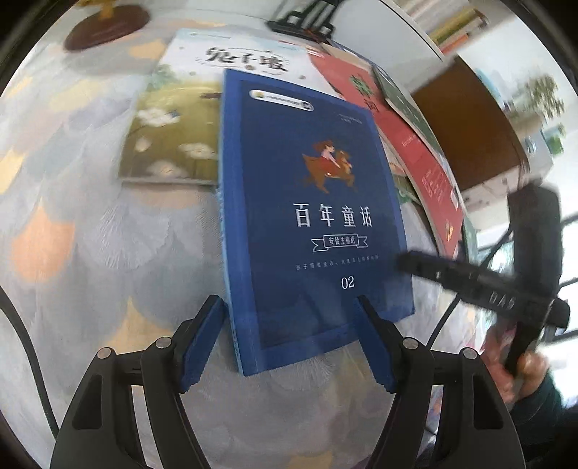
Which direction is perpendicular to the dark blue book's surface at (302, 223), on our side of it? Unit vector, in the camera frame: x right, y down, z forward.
(0.45, -0.22, -0.87)
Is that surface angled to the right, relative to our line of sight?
yes
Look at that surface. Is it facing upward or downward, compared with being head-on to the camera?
upward
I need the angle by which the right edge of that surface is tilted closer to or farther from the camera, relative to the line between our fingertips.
farther from the camera by 25 deg
